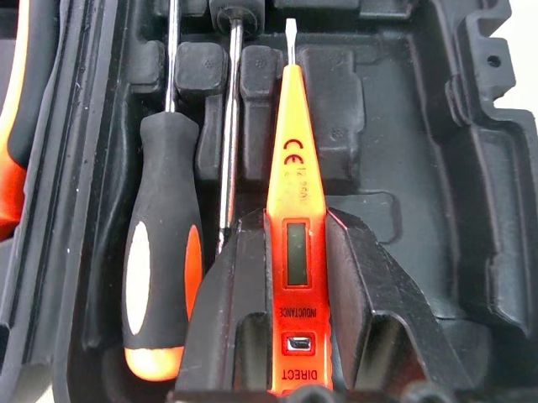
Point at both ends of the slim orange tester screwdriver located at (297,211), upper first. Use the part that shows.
(291,34) and (302,393)
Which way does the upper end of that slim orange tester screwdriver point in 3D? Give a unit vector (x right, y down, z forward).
[-0.01, -0.96, 0.27]
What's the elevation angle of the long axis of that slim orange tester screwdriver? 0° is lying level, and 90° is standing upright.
2°
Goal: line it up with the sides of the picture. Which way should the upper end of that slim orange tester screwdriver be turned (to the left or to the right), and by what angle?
Turn it 2° to the right
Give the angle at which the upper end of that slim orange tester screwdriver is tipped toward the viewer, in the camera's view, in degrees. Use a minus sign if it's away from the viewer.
-18
